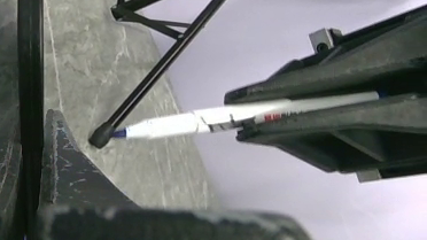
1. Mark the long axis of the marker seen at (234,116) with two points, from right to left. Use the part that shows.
(378,93) and (112,135)
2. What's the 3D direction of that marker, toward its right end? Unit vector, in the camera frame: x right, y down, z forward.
[0.85, -0.16, 0.50]
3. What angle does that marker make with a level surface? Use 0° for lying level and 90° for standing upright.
48 degrees
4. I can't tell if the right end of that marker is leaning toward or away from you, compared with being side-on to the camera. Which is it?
Away from me
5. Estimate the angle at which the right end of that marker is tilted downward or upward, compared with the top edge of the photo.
Upward by 9 degrees
